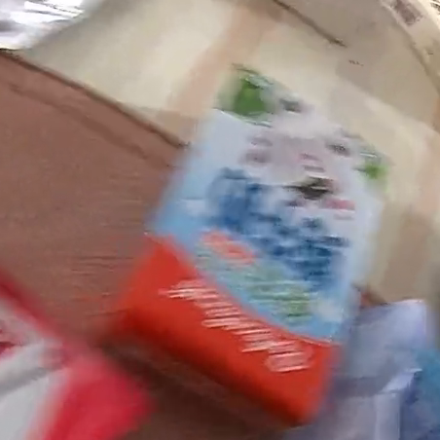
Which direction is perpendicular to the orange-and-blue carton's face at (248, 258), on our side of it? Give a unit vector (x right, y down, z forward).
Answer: [0.39, -0.44, -0.81]
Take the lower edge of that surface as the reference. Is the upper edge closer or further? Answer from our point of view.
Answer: Further
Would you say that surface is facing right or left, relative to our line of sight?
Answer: Right
